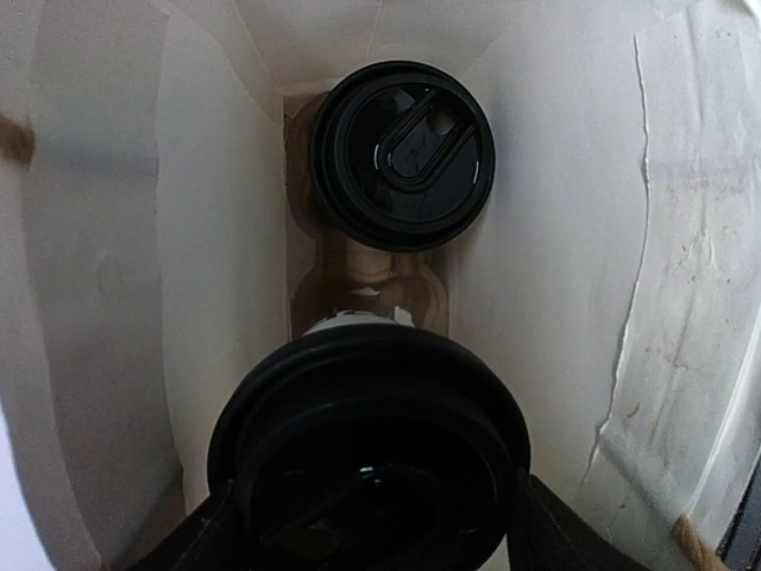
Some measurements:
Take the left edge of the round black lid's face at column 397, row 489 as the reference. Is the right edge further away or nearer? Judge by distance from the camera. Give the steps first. Normal (right, down, forward): x=0.12, y=0.11, z=-0.99
Result: further away
